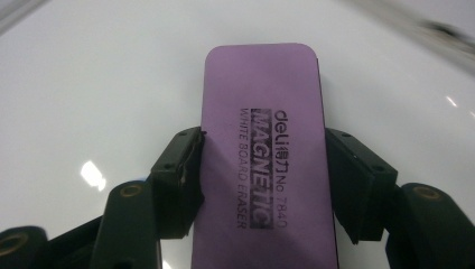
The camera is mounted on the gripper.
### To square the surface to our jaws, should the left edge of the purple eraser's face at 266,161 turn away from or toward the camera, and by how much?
Turn it toward the camera by 6°

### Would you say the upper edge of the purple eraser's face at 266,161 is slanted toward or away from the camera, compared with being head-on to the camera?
Away

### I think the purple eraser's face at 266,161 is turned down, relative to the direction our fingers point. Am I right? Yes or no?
No

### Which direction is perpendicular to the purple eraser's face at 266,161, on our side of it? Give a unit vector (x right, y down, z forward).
x=-0.09, y=-0.26, z=-0.96

